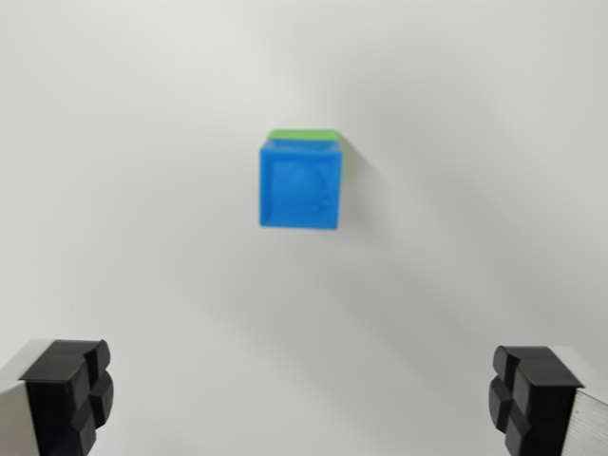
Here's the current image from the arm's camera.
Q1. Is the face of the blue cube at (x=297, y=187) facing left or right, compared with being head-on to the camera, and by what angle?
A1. 0°

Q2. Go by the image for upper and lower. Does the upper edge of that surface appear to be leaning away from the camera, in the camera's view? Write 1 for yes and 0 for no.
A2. 0

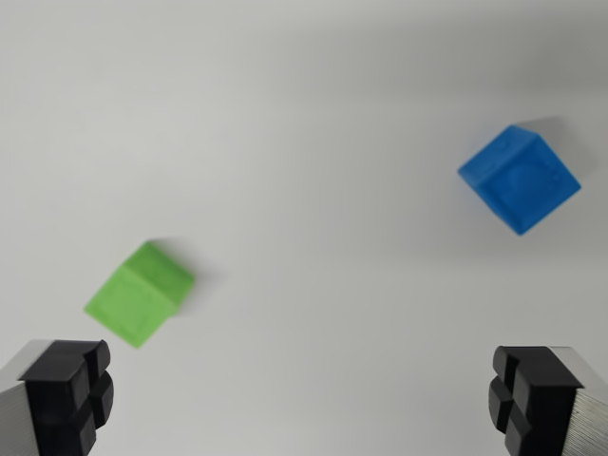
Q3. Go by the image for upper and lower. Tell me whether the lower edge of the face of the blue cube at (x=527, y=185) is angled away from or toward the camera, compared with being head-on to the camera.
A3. Away

